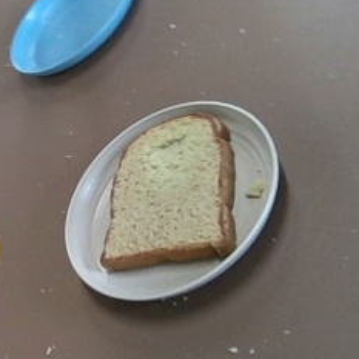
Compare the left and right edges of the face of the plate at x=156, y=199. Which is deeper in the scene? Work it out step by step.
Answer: Normal (right, down, forward): [-0.50, -0.50, -0.71]
Result: Left.
